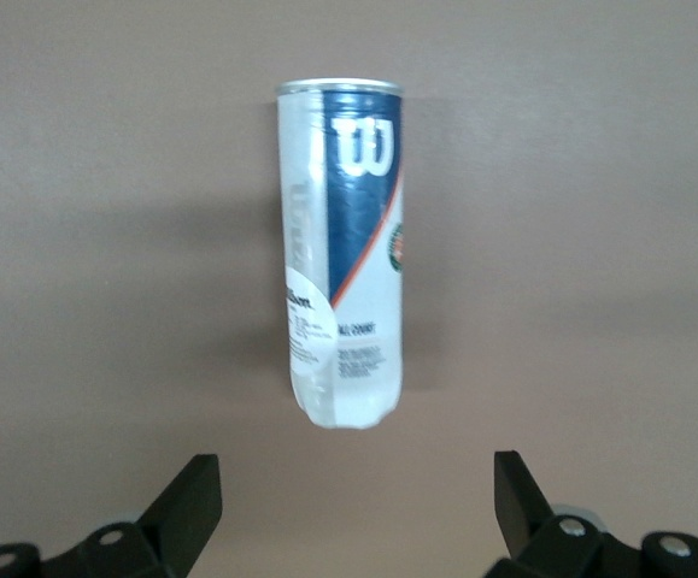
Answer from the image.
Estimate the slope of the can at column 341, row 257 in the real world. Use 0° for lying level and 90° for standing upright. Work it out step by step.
Ends: upper column 340, row 78; lower column 343, row 428
Axis, lower to upper (right, down, forward): x=-0.01, y=-0.97, z=-0.24
Up: x=-0.06, y=0.25, z=-0.97
Result: 1 degree
